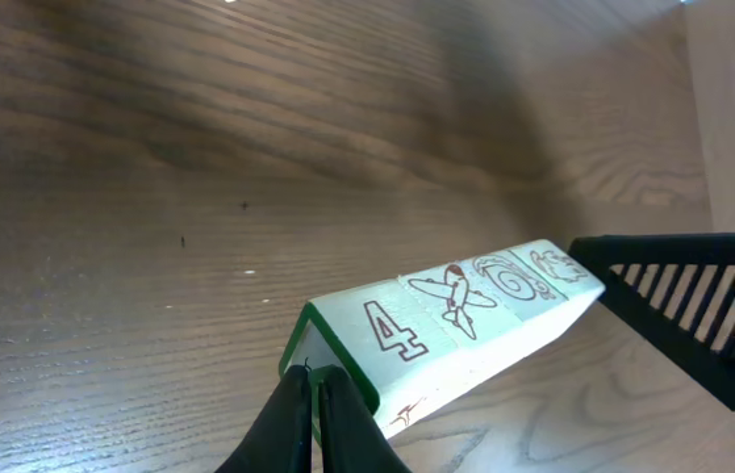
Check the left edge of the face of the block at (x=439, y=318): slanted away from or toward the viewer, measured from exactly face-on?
toward
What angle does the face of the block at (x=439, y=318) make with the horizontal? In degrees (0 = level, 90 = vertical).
44 degrees
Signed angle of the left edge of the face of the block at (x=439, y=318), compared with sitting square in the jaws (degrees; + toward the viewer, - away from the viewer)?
18
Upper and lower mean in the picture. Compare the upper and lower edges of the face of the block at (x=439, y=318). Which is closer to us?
lower
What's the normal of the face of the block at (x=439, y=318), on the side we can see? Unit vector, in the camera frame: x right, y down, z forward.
[0.38, -0.75, -0.54]
